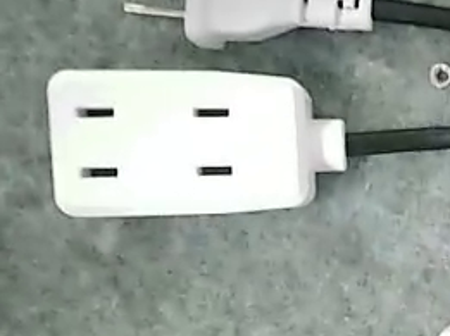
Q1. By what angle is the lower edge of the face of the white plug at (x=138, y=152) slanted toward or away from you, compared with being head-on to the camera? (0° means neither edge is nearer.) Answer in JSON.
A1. {"direction": "toward", "degrees": 2}

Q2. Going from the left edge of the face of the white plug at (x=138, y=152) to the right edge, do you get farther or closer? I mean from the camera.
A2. Closer

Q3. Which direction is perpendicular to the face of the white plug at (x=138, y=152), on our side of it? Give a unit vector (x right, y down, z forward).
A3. (-0.15, -0.02, -0.99)

